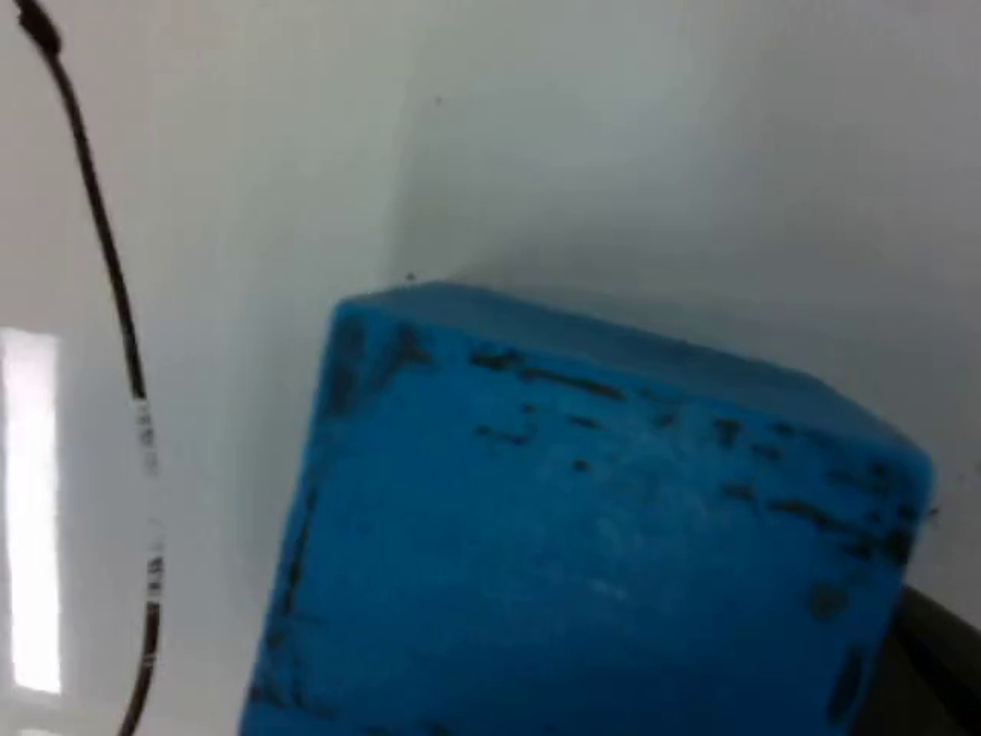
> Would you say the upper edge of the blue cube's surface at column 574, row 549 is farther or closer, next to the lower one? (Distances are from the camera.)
Closer
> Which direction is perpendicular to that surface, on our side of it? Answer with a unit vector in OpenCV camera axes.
x=-0.14, y=0.07, z=-0.99
